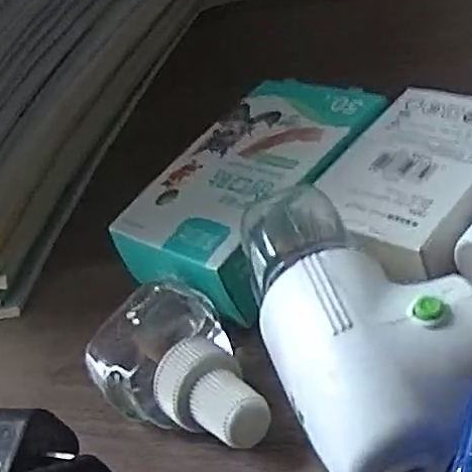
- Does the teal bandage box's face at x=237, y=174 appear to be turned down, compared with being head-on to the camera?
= No
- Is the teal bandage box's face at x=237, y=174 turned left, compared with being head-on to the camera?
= Yes
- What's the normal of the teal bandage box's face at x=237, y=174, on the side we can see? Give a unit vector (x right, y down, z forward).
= x=-0.39, y=-0.71, z=-0.59
